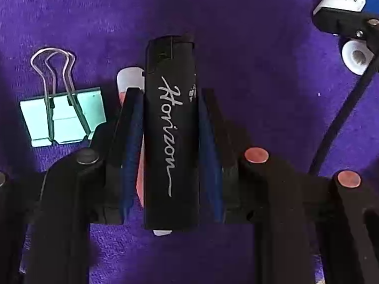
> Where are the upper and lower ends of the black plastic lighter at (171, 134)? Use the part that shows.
(171, 36) and (170, 230)
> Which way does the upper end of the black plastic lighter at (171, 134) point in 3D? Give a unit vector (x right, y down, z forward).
(-0.01, -1.00, 0.06)
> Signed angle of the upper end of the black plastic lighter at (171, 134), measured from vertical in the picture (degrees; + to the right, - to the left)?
0
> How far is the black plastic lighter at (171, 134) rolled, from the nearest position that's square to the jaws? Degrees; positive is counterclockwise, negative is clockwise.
-1
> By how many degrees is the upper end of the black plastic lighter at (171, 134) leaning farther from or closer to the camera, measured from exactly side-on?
farther by 5 degrees
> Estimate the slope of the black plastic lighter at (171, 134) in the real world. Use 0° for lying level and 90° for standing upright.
6 degrees
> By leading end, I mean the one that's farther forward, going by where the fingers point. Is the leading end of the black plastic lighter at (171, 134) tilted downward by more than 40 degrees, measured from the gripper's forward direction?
nope
